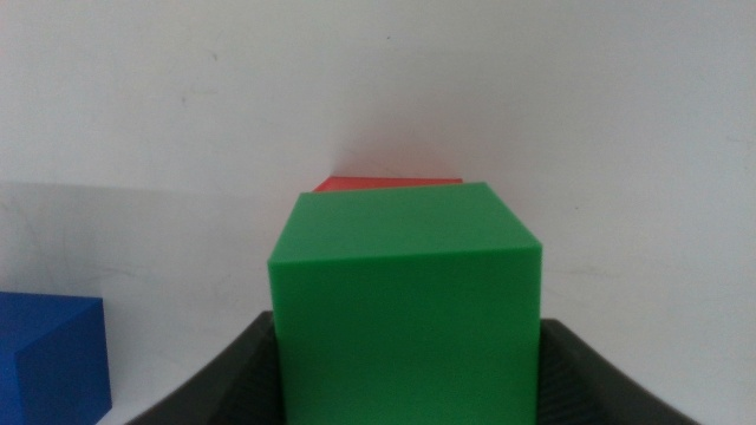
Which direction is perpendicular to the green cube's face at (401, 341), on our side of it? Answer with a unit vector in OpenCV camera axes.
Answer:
(0.03, 0.23, -0.97)
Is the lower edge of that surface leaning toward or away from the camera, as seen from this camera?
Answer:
away
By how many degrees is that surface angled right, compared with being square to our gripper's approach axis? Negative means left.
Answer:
2
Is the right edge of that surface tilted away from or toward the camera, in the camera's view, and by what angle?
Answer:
away by 5°
